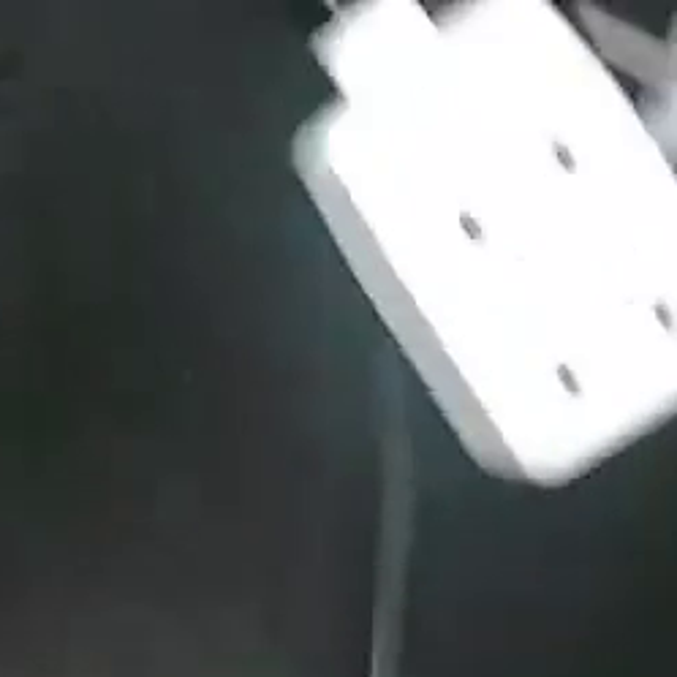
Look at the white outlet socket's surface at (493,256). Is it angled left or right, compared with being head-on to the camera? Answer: right
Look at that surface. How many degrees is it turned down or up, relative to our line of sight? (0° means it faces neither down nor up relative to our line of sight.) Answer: 0°
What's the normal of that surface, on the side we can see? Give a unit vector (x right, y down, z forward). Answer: (0.30, 0.05, -0.95)
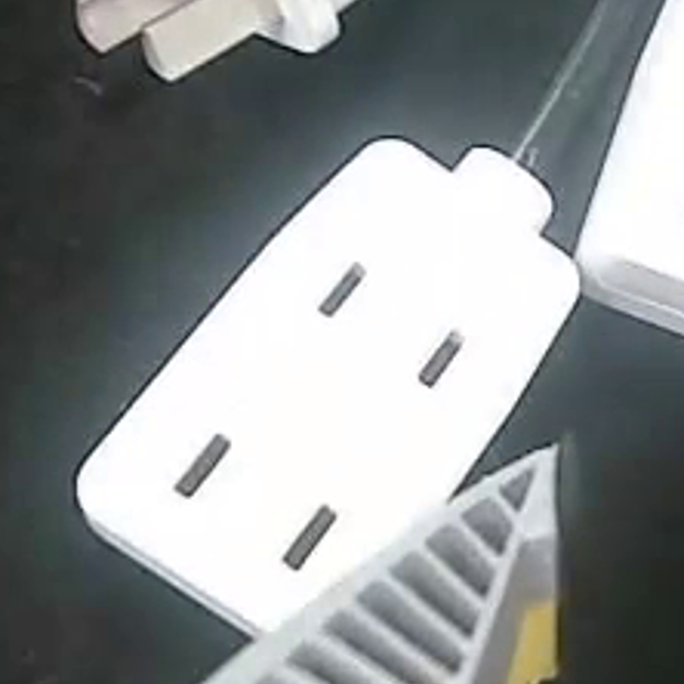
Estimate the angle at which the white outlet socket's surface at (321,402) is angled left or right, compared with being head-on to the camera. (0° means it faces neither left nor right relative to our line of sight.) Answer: right by 3°
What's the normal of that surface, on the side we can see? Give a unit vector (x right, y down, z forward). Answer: (0.06, -0.25, -0.97)
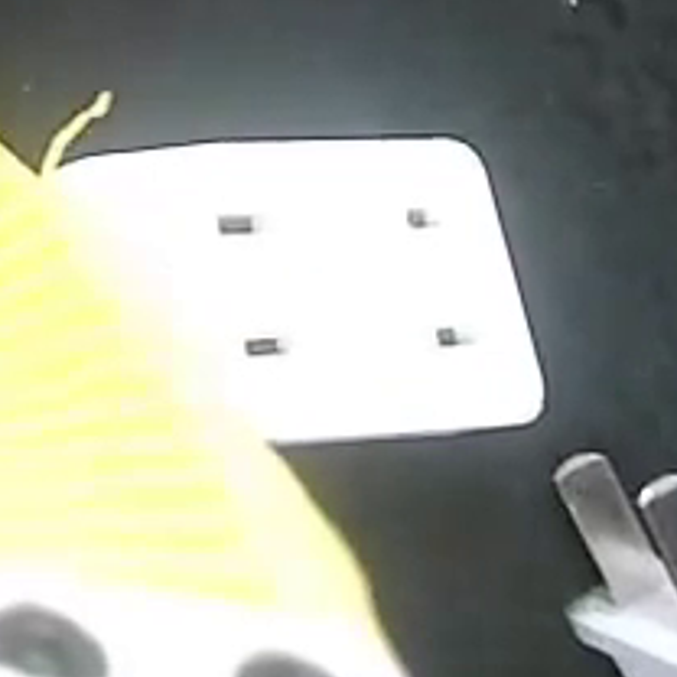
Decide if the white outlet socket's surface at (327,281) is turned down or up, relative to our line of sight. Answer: up
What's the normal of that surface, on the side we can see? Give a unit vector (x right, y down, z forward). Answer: (0.57, -0.16, -0.81)
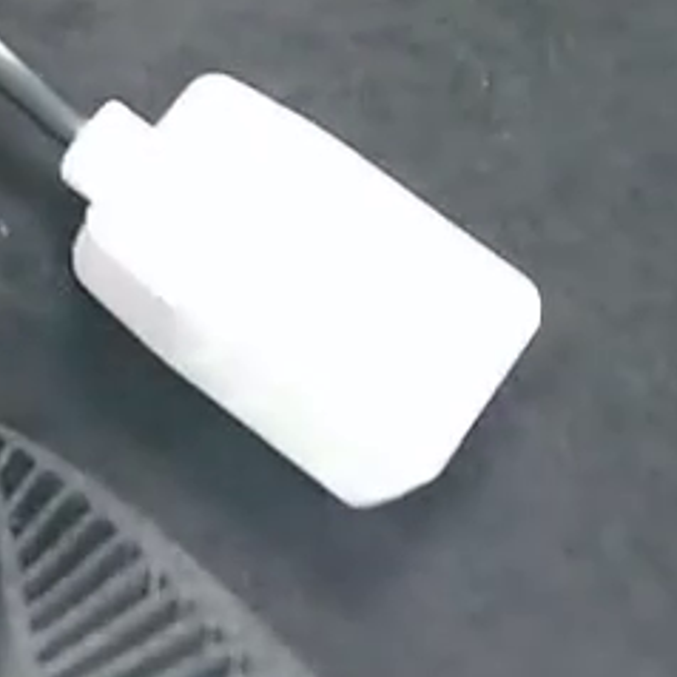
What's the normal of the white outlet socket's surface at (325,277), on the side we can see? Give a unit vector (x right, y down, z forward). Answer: (0.27, -0.27, -0.92)
